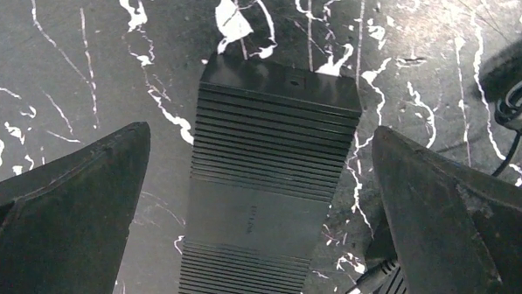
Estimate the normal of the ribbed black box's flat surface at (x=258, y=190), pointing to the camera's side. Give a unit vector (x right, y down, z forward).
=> [-0.08, 0.58, -0.81]
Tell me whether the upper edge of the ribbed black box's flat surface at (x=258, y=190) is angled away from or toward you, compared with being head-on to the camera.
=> Toward
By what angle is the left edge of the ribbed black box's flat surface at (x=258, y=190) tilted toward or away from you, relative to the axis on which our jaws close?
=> 4° away
